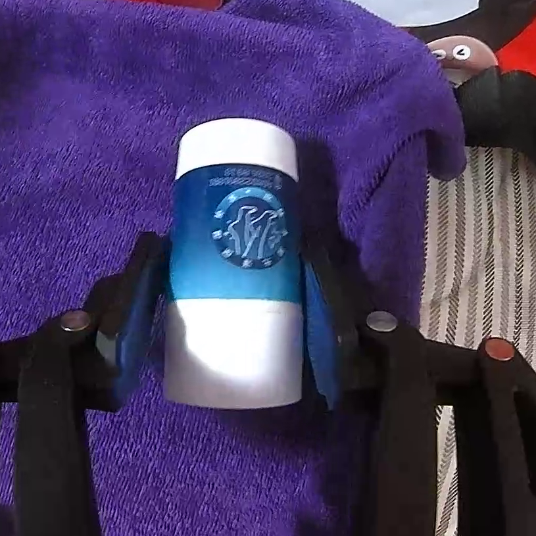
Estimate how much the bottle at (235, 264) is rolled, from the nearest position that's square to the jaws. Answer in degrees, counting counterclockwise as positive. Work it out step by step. Ends: upper (236, 118); lower (232, 408)
Axis, lower to upper (right, down, forward): x=-0.01, y=-0.99, z=0.15
Fingers: x=-0.09, y=-0.54, z=0.83
Result: -1
